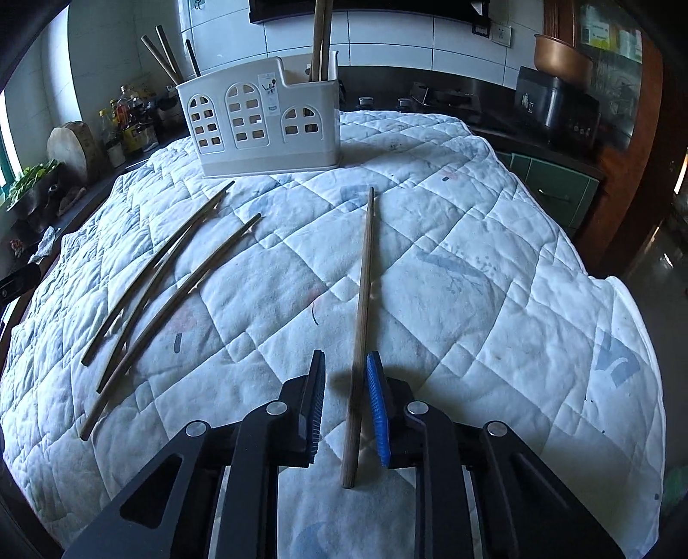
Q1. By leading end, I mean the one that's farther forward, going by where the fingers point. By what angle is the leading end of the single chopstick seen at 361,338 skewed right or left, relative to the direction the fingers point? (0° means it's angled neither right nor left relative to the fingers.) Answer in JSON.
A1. {"direction": "right", "degrees": 8}

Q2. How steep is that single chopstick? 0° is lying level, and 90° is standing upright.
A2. 0°

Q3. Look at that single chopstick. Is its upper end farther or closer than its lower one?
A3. Farther

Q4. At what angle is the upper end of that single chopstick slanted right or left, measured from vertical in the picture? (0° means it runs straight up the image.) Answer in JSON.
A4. {"direction": "right", "degrees": 5}

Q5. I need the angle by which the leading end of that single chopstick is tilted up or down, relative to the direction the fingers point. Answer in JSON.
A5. {"direction": "up", "degrees": 37}

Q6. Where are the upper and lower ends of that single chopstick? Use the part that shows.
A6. 370,186 and 346,488

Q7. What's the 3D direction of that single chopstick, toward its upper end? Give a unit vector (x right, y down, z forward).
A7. x=0.10, y=-0.75, z=0.66

